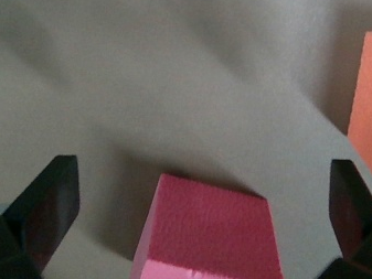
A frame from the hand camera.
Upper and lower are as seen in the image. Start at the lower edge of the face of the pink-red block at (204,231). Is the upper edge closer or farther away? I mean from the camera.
farther away
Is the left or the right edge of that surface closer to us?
left
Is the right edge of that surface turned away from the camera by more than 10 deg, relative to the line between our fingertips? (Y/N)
Y
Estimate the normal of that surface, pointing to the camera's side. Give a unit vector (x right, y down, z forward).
x=0.28, y=-0.83, z=-0.49
